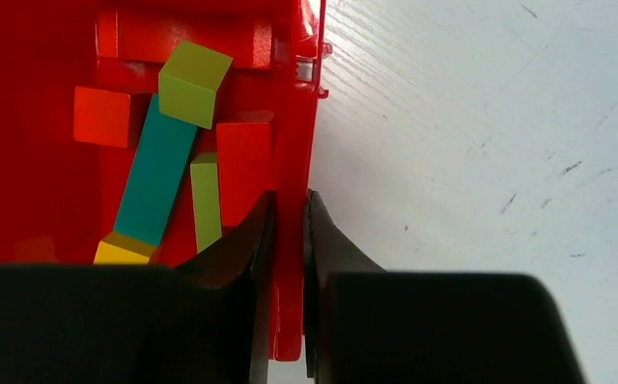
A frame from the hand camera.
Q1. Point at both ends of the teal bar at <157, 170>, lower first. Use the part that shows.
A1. <135, 241> and <177, 102>

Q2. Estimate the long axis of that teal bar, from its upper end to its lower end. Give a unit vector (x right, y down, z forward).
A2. x=-0.35, y=0.90, z=0.26

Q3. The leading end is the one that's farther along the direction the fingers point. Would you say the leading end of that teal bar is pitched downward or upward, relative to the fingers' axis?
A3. upward

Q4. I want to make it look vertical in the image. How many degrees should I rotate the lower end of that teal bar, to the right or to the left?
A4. turn it 17° to the right

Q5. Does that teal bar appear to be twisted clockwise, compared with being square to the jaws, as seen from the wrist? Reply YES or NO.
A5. YES

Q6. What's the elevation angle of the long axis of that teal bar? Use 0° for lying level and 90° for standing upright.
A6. 1°

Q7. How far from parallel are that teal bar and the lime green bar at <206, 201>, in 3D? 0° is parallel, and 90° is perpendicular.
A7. 21°

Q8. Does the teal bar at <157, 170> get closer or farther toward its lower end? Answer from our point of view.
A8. farther

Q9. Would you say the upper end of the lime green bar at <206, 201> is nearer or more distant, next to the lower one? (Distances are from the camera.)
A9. nearer

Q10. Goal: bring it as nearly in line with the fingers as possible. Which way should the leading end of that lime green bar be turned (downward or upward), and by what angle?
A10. turn it 55° downward

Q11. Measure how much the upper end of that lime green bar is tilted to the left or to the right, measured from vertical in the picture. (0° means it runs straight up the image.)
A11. 4° to the left

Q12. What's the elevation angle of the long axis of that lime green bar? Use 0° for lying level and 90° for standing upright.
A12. 4°

